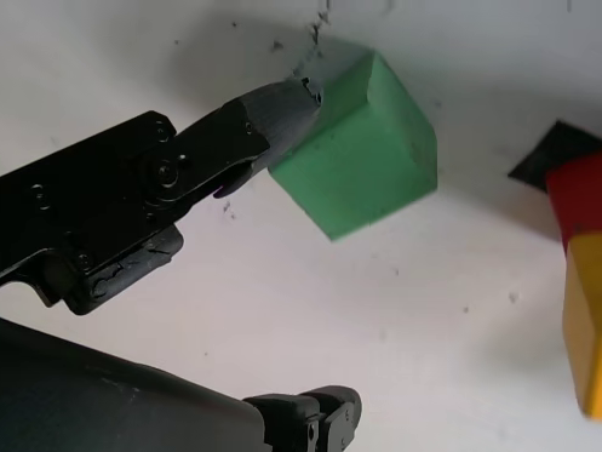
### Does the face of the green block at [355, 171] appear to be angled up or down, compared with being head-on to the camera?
down

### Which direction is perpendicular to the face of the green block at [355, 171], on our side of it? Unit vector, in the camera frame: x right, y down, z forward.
x=-0.11, y=0.61, z=-0.78

